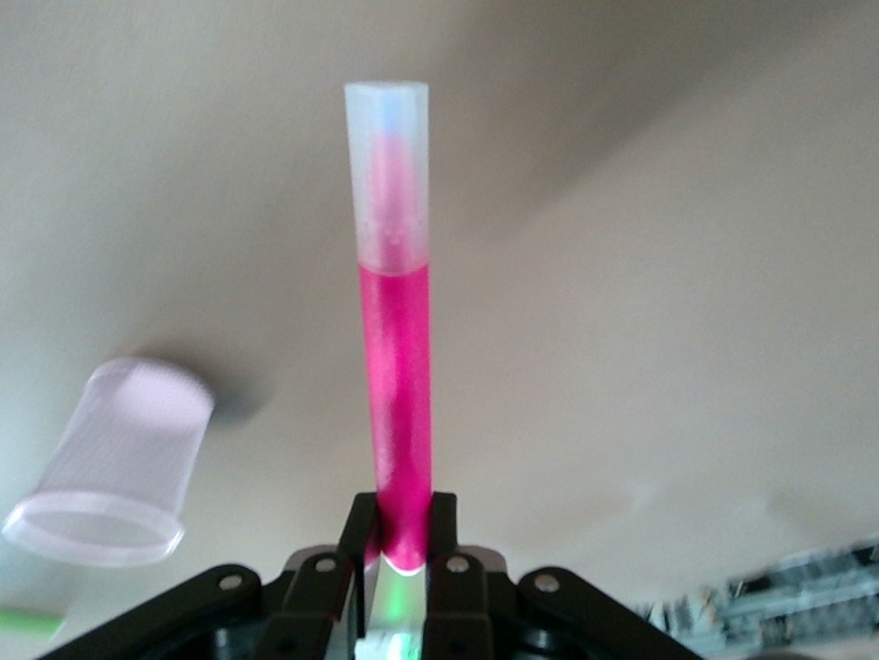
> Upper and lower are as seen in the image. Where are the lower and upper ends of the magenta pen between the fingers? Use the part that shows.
(407, 572) and (383, 83)
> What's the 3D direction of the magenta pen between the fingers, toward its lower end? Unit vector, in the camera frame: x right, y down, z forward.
(0.01, 0.91, 0.42)
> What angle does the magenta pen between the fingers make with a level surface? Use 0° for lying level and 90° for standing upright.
23°
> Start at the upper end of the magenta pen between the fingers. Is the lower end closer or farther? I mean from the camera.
Farther
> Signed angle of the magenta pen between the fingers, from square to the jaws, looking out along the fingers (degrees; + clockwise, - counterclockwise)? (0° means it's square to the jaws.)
0
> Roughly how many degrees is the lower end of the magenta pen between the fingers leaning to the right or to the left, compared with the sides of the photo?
Right by 3°
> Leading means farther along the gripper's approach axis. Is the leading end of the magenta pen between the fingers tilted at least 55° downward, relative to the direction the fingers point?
Yes
